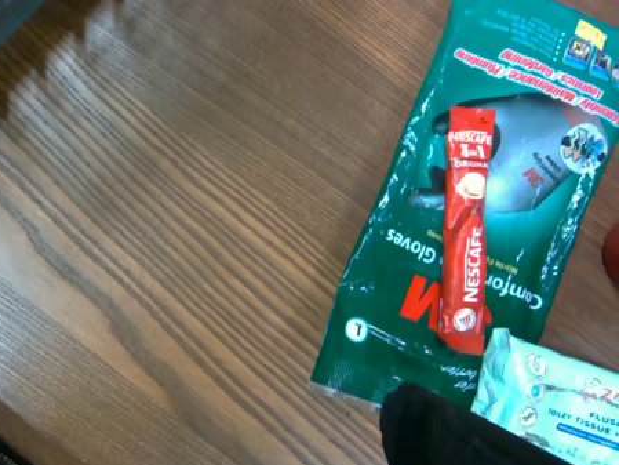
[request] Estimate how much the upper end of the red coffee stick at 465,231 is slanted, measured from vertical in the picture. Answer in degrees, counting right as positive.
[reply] 3
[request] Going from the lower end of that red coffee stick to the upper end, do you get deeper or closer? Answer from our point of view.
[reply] deeper
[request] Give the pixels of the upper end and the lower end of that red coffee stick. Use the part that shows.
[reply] 470,106 and 459,352
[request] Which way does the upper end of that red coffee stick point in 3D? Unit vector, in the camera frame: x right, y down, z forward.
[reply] [0.06, -0.99, 0.13]
